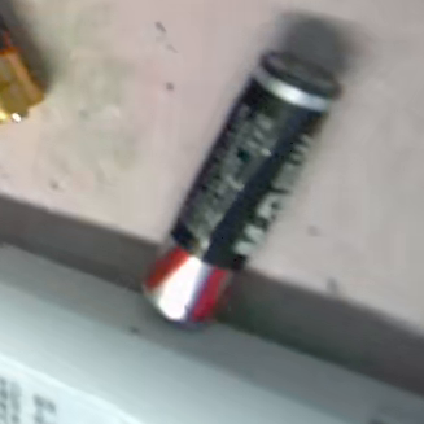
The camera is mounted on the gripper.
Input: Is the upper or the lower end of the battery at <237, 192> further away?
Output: lower
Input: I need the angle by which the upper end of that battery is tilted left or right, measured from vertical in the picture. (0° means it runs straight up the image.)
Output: right by 28 deg
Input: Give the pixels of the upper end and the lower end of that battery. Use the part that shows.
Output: <305, 61> and <169, 320>
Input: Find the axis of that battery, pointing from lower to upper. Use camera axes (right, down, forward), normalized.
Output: [0.43, -0.80, -0.42]
